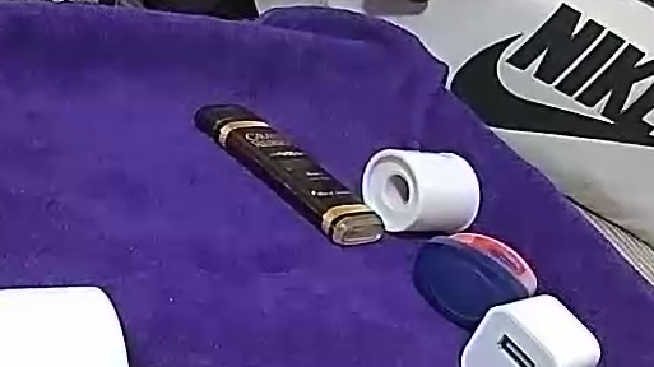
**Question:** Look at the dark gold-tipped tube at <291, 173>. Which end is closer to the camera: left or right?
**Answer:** Right.

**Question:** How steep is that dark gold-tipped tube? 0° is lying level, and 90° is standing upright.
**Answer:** 1°.

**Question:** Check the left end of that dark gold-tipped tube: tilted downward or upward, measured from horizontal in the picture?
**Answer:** Up.

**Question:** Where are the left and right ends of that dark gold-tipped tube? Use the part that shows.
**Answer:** <203, 104> and <376, 245>

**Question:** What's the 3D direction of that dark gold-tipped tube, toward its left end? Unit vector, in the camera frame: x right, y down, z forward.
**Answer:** x=-0.65, y=-0.54, z=0.53

